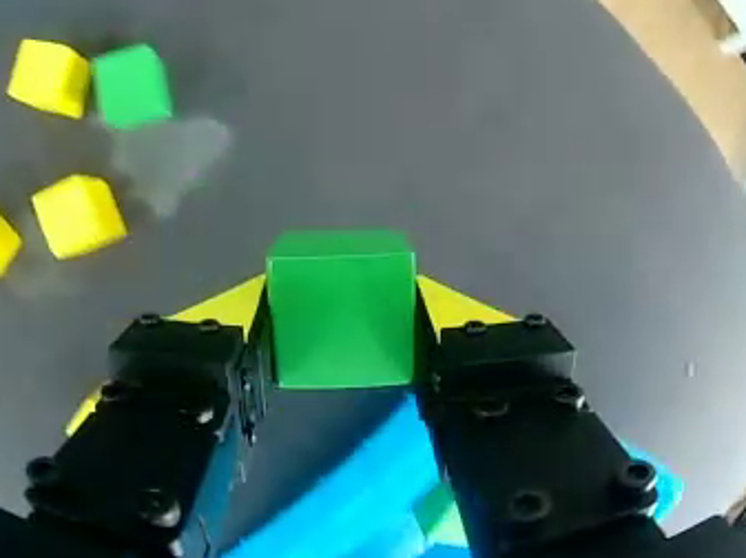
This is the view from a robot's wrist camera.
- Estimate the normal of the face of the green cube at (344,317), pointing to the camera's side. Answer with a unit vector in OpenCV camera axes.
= [0.05, 0.21, -0.98]
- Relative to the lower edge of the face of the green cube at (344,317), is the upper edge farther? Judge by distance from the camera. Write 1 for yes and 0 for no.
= 0
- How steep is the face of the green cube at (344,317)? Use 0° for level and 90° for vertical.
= 6 deg
